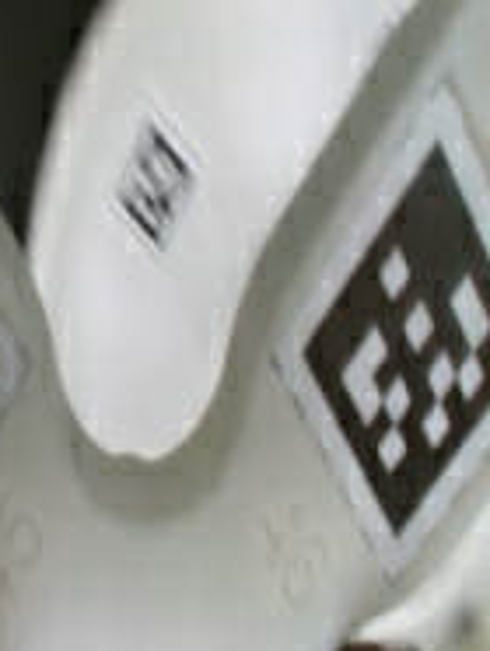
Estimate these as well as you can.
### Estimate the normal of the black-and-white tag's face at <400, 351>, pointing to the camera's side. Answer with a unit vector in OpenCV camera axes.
x=0.25, y=0.28, z=-0.93

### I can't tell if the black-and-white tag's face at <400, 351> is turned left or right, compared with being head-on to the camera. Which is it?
right

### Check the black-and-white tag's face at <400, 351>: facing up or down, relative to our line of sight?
down

